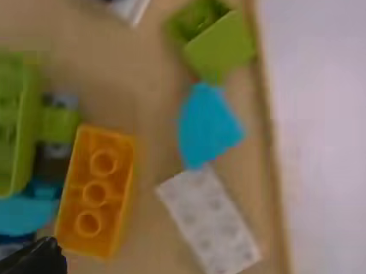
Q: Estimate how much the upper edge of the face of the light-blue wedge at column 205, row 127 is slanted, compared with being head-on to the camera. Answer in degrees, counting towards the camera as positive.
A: 3
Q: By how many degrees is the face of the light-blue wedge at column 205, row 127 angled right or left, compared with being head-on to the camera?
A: 7 degrees left.
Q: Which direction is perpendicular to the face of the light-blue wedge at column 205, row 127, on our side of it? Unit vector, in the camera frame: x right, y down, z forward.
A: (-0.19, 0.07, -0.98)
